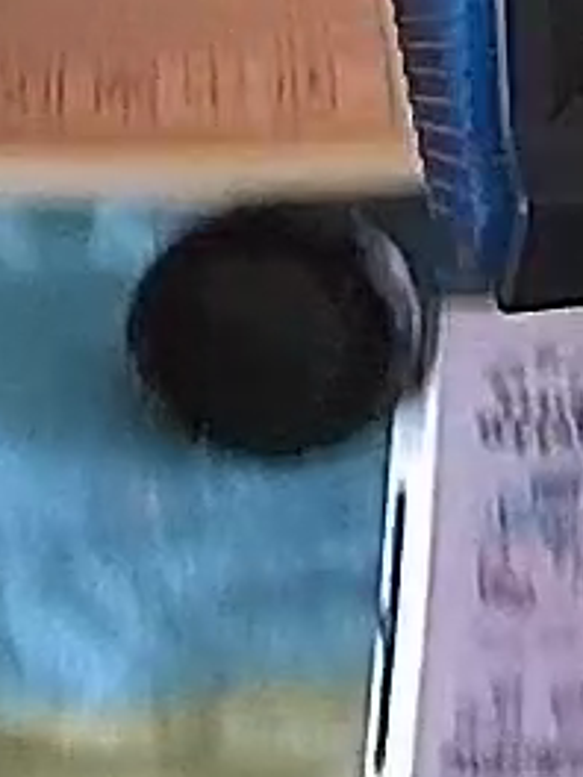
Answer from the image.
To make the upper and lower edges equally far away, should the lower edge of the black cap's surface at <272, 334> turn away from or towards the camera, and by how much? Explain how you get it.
Normal (right, down, forward): [0.28, 0.12, -0.95]
Result: Turn it towards the camera by 5°

